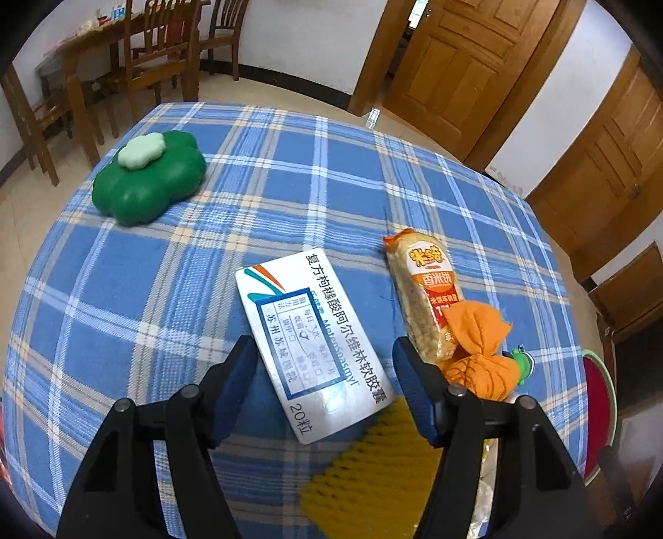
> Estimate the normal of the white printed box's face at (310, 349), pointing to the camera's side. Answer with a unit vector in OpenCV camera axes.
x=0.19, y=-0.47, z=-0.87
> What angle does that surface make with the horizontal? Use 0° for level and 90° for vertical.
4 degrees
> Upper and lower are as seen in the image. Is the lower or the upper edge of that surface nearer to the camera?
the lower edge
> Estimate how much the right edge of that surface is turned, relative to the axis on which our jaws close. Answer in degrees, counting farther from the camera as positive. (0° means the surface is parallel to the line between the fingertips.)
9
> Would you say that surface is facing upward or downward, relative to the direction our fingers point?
upward
